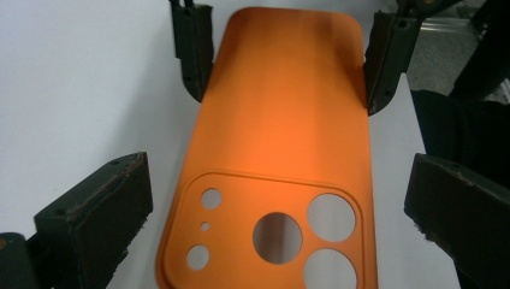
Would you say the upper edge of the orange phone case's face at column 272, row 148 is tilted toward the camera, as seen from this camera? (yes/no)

no

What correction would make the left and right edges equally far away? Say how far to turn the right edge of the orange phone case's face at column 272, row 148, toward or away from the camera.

turn it 5 degrees toward the camera

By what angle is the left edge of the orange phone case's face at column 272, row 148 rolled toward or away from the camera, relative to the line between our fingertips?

1 degree toward

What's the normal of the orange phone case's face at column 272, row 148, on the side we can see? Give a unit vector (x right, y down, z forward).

x=0.02, y=-0.51, z=-0.86

